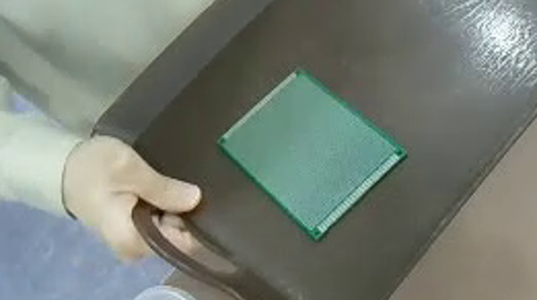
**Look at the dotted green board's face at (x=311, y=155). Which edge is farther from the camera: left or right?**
the left edge

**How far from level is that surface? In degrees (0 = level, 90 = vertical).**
2°

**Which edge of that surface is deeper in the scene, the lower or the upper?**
the upper edge

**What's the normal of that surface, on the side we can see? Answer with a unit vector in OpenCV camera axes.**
x=-0.36, y=-0.51, z=-0.78

